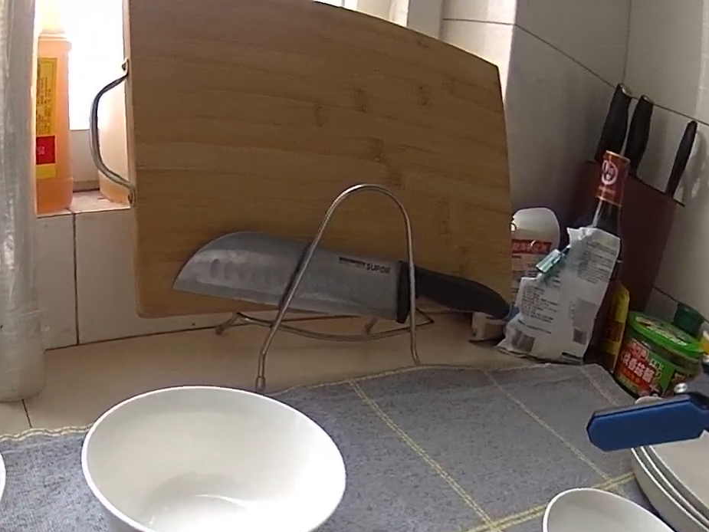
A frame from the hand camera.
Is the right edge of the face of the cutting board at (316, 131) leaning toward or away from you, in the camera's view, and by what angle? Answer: 35° away
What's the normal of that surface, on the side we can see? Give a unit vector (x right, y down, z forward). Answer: (0.61, -0.01, -0.80)
